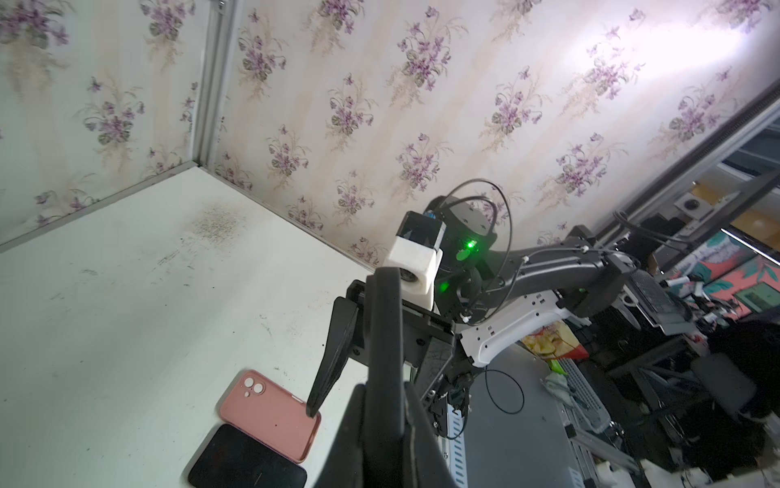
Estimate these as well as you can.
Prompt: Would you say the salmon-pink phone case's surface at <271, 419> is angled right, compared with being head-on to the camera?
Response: yes

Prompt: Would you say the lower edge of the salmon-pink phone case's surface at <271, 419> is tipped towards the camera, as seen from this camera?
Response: yes

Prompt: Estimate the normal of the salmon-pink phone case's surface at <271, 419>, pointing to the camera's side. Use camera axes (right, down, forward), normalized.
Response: (0.51, -0.68, -0.53)

